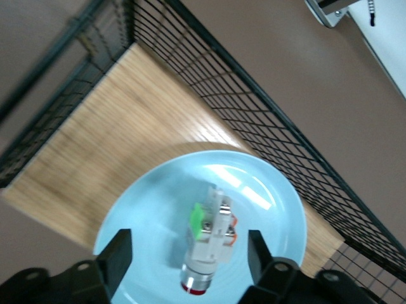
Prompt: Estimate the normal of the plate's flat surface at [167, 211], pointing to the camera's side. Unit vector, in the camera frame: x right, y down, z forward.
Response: x=0.23, y=0.19, z=-0.95

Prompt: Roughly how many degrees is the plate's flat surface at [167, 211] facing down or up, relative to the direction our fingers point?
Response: Down by 7°

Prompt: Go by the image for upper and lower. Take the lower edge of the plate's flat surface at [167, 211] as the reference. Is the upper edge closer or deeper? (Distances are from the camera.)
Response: Closer

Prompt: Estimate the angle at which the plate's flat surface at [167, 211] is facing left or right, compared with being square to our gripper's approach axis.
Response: Right by 14°

